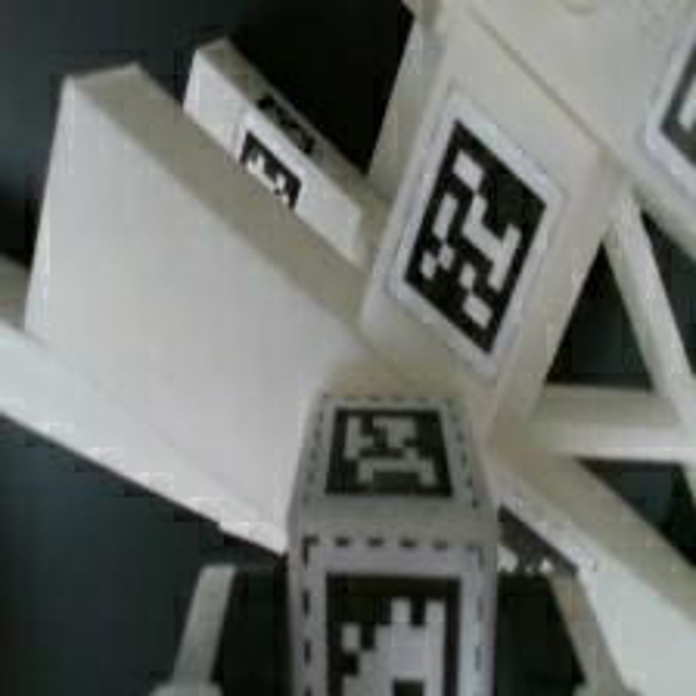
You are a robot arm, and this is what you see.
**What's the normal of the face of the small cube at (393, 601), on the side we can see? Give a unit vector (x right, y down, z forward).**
(-0.04, 0.30, -0.95)

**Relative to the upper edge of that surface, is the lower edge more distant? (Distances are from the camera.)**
Yes.

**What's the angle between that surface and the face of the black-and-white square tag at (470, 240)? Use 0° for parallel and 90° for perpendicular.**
3°.

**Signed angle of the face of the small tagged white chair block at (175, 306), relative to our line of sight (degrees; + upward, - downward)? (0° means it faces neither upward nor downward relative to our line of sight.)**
-18

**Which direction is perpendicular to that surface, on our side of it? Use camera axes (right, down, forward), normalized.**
(-0.02, 0.33, -0.94)

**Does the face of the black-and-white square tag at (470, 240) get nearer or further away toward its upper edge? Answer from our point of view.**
Nearer.

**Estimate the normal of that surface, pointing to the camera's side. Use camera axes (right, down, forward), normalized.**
(-0.04, 0.35, -0.94)

